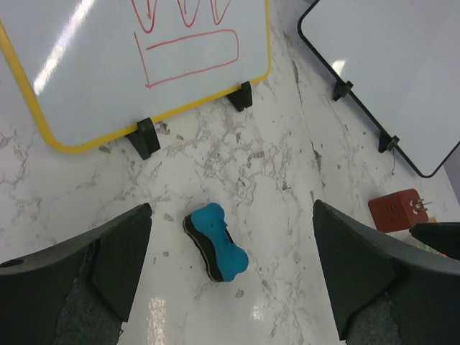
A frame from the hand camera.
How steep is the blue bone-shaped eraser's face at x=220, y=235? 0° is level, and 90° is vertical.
3 degrees
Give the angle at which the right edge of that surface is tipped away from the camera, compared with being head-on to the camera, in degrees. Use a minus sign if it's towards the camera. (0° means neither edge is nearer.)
29
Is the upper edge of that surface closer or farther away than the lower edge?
farther away
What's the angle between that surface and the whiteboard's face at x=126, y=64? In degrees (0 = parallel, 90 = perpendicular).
39 degrees
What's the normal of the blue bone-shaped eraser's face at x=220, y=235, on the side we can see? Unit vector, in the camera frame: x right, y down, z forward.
[0.50, -0.38, -0.78]
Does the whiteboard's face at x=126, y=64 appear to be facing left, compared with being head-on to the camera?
no
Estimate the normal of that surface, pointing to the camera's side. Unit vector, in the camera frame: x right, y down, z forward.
[0.76, 0.21, -0.61]
